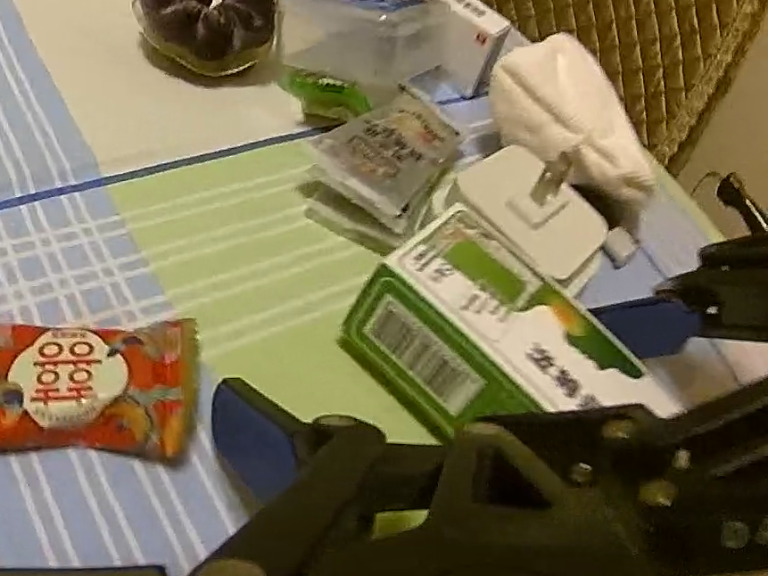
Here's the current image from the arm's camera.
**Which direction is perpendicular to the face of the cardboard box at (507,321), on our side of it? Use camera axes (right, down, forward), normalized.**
(0.35, -0.64, -0.68)

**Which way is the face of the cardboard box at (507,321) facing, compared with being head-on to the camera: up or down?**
Up

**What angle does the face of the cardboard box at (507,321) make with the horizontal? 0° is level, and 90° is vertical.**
4 deg

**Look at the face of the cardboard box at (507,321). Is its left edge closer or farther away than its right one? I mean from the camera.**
Closer

